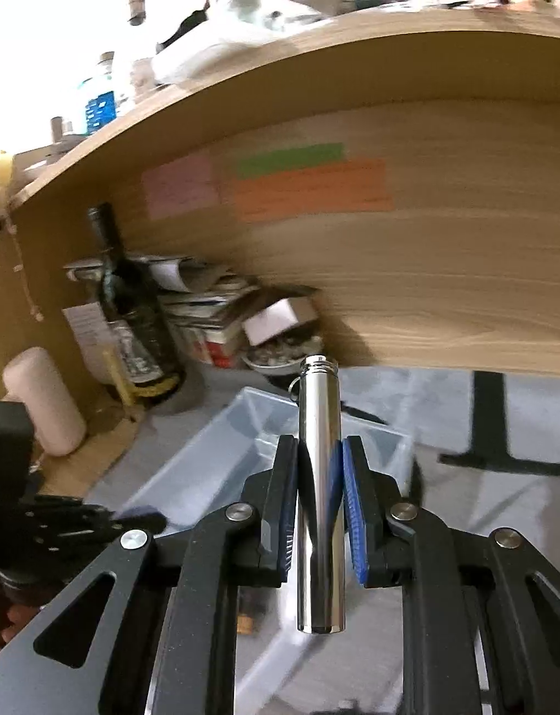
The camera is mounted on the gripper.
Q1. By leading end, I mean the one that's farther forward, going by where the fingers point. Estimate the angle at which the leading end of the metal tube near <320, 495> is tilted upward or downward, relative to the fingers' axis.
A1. 43 deg up

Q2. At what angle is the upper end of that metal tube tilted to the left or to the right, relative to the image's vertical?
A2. 1 deg left

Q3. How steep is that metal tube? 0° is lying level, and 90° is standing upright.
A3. 23 deg

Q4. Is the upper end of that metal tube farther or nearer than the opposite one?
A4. farther

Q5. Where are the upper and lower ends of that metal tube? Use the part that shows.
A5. <318, 355> and <322, 633>

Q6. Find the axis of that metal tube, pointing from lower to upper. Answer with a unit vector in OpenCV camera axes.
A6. x=0.05, y=-0.83, z=0.55

